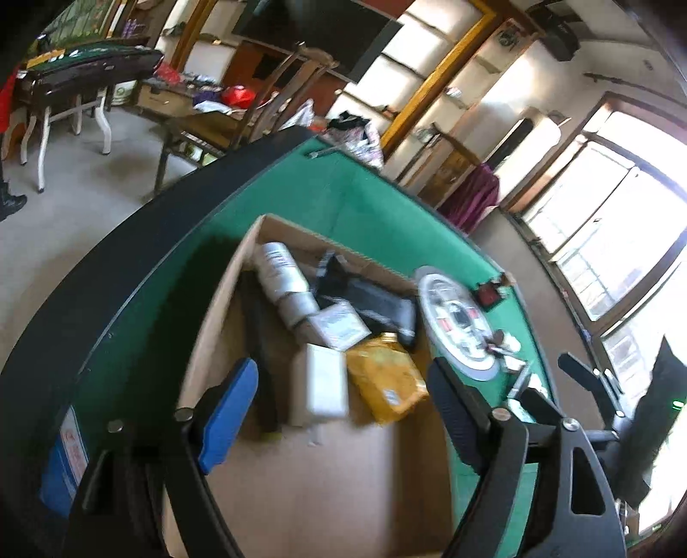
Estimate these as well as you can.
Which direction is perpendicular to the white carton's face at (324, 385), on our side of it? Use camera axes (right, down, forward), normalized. x=0.51, y=-0.65, z=-0.56
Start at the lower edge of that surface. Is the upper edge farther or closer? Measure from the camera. farther
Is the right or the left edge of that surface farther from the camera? the right edge
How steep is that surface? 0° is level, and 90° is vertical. 3 degrees
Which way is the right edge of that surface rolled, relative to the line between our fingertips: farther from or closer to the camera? farther from the camera
